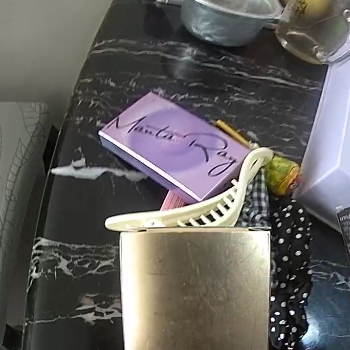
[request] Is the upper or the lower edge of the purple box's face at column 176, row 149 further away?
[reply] the upper edge
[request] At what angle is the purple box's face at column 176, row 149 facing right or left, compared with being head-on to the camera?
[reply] 3° left
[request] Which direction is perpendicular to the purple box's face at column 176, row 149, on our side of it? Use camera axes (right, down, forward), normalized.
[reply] x=-0.05, y=-0.56, z=-0.82
